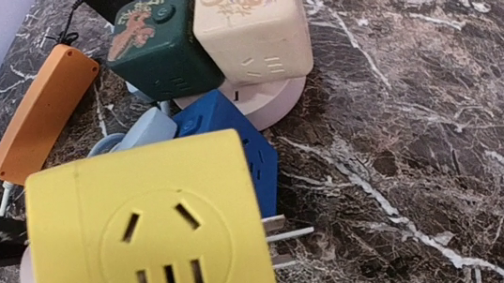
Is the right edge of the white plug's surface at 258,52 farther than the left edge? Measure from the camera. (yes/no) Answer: yes
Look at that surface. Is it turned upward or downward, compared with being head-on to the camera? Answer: down
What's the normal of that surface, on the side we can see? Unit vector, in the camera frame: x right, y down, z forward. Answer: [0.09, 0.89, -0.46]
